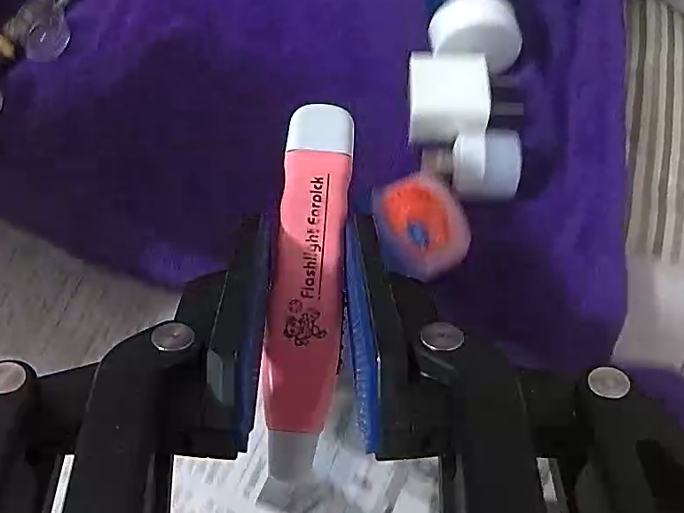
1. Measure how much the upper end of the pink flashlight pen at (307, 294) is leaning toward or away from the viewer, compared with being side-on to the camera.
Away from the viewer by 7 degrees
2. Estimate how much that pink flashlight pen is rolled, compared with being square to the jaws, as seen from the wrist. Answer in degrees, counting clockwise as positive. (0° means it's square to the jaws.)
7
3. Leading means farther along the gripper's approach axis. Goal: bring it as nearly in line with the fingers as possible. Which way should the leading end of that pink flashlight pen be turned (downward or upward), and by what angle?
Turn it downward by 47 degrees
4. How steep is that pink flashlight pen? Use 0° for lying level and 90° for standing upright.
6 degrees
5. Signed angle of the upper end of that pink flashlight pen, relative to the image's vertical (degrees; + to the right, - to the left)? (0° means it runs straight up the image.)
5
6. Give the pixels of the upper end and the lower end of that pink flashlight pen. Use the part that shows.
(324, 104) and (288, 481)
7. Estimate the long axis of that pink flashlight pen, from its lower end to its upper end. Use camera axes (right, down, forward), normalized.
[0.07, -0.98, 0.19]
